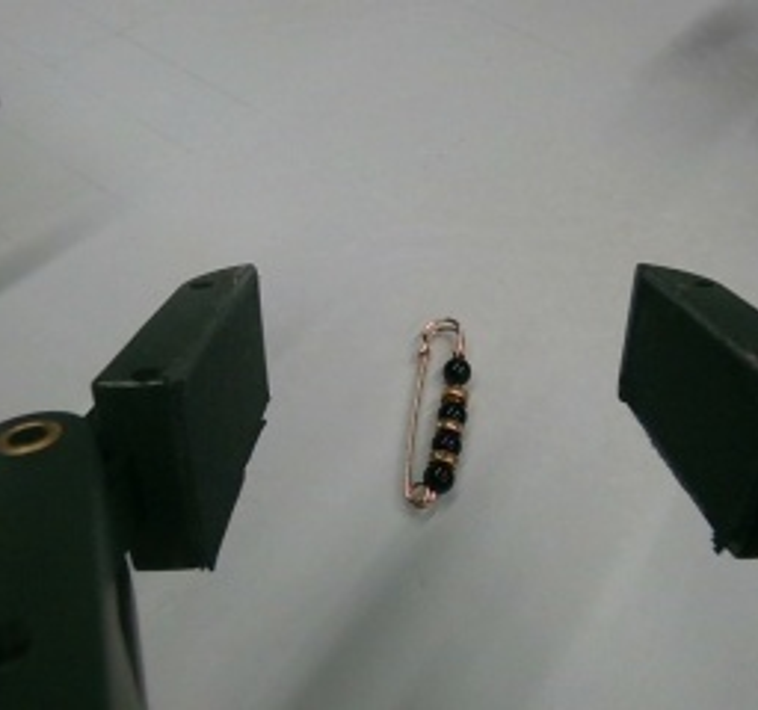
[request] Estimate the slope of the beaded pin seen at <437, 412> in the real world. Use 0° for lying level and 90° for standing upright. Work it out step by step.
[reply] Ends: upper <447, 317>; lower <426, 508>
Axis, lower to upper (right, down, forward): (0.14, -0.79, 0.59)
Up: (0.09, -0.56, -0.83)
Result: 2 deg
